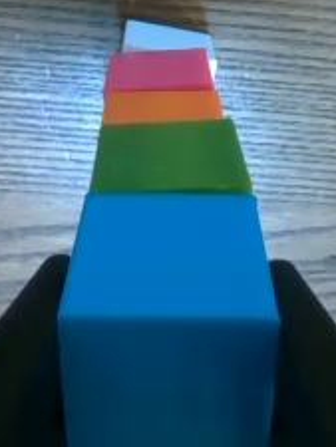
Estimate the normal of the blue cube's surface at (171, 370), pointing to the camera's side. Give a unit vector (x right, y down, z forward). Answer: x=0.00, y=0.41, z=-0.91
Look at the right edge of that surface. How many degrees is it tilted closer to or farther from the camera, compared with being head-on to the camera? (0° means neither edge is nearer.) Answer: 0°
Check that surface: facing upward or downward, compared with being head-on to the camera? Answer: downward
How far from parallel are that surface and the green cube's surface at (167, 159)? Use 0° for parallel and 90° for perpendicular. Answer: 79°
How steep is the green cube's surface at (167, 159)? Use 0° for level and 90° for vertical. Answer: 85°
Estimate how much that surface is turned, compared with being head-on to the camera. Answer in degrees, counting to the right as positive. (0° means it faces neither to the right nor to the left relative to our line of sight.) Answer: 1
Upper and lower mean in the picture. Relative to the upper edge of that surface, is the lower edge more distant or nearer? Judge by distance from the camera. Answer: nearer
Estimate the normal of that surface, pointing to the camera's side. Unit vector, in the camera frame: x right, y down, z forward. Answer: x=0.01, y=-0.81, z=-0.58
